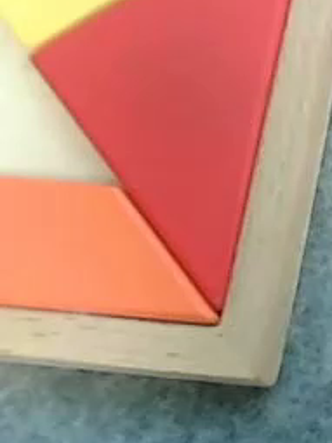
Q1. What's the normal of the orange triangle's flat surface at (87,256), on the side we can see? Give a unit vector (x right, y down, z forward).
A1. (-0.41, -0.34, -0.84)

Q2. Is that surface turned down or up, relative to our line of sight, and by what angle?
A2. 20 deg up

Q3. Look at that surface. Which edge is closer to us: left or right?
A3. The right edge

